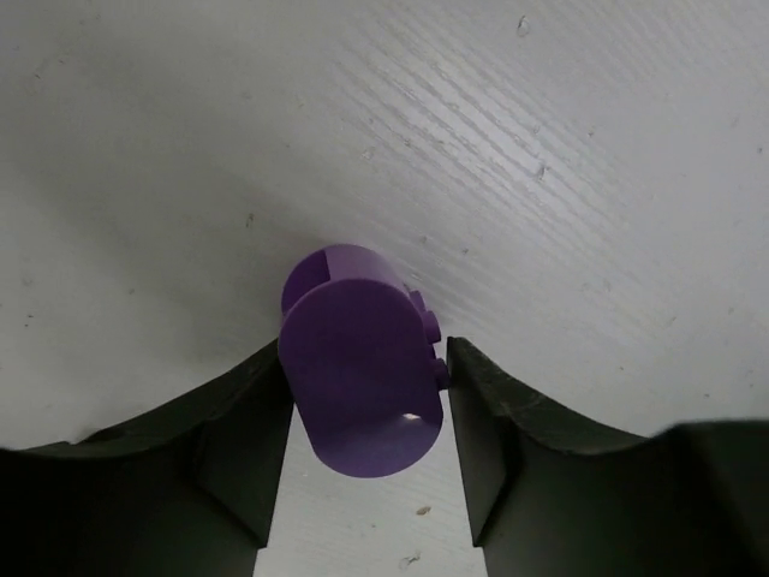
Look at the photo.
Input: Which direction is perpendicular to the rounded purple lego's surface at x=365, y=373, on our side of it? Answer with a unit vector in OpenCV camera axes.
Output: (0.06, 0.29, -0.95)
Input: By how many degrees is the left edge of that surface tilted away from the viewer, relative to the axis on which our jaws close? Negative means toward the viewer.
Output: -4
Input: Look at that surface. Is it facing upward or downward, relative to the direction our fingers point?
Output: Upward.
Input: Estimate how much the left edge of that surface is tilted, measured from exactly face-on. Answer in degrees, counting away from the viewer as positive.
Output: -1
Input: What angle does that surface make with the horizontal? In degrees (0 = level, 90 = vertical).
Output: 8 deg.
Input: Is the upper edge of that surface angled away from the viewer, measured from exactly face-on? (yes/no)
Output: No.
